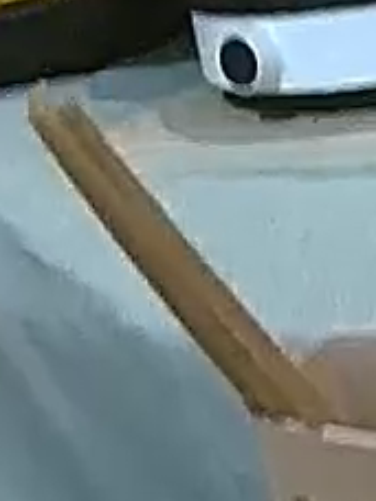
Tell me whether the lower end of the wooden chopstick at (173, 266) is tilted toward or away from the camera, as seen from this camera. Away.
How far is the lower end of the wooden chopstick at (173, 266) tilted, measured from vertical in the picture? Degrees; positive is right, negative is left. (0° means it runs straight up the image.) 39
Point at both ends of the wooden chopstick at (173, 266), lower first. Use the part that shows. (315, 433) and (38, 94)
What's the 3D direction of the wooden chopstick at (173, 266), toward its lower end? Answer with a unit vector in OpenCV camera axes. (0.60, 0.72, 0.35)
